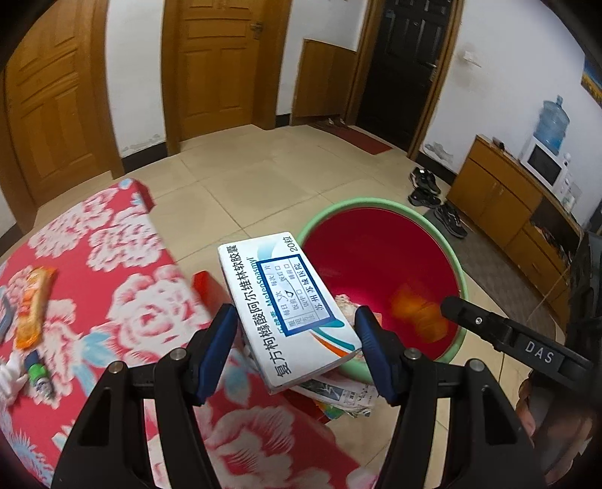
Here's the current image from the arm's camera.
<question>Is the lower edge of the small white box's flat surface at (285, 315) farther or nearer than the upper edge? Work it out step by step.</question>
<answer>Normal (right, down, forward): [0.16, -0.69, -0.71]
Result: nearer</answer>
